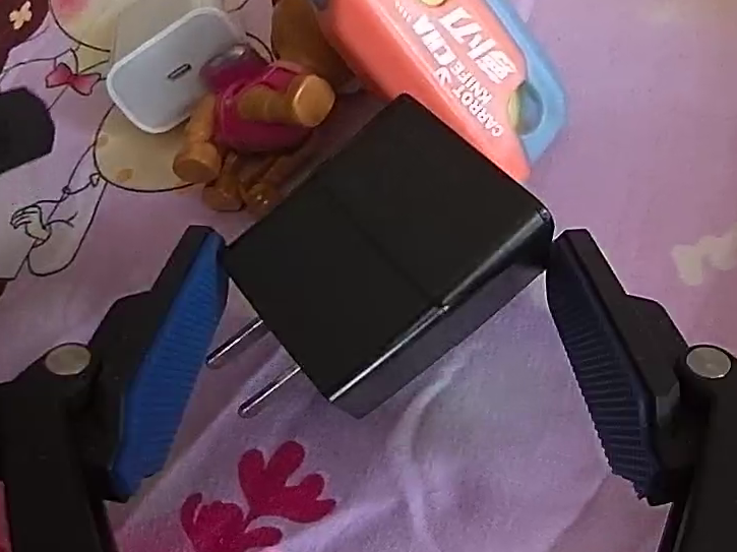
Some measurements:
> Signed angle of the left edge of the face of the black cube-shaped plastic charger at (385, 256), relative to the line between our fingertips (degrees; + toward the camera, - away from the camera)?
-16
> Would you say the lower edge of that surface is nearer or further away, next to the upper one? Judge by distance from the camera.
Nearer.
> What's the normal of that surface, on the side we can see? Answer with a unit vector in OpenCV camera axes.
[-0.29, -0.24, -0.93]
